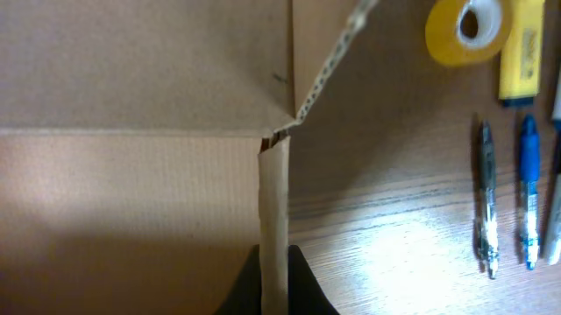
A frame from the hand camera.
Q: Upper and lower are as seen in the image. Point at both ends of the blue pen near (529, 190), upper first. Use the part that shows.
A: (528, 114) and (529, 269)
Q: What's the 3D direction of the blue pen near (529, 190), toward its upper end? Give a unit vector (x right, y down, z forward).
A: [-0.22, -0.95, -0.24]
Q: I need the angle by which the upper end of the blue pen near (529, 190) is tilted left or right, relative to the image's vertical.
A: 0 deg
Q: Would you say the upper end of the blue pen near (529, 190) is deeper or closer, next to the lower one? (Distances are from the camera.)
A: closer
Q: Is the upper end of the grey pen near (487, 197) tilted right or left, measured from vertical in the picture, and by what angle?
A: left by 1 deg
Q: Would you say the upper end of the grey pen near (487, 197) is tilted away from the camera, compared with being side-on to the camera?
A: no
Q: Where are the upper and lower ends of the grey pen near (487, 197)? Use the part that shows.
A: (486, 121) and (488, 277)
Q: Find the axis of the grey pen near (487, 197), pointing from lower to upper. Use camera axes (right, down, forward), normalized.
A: [-0.19, -0.95, -0.24]
